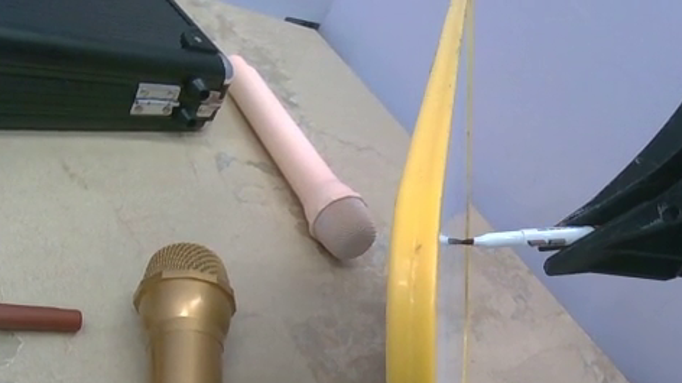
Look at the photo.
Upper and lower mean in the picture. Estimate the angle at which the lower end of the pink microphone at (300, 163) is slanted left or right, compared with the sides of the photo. right by 35°
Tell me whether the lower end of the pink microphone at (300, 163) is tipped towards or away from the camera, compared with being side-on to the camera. towards the camera
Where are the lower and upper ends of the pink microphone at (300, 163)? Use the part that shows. (363, 252) and (227, 60)
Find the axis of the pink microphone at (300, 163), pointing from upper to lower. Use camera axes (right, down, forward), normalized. (0.45, 0.61, -0.65)
